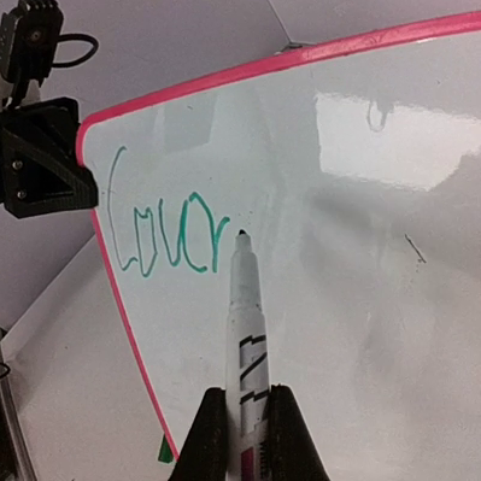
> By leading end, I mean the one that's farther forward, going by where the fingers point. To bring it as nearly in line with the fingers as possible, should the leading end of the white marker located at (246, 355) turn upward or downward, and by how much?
Turn it downward by 8°.
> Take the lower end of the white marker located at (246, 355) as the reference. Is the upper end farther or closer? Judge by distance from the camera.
Farther.
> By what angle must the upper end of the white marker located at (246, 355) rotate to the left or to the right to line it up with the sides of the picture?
Turn it to the right by 1°.
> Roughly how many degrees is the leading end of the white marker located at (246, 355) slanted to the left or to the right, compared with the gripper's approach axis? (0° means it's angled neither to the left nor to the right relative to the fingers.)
To the left by 1°.
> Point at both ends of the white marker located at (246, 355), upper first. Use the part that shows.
(244, 230) and (249, 480)
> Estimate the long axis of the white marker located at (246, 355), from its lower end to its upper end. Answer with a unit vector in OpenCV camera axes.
x=0.00, y=-0.65, z=0.76
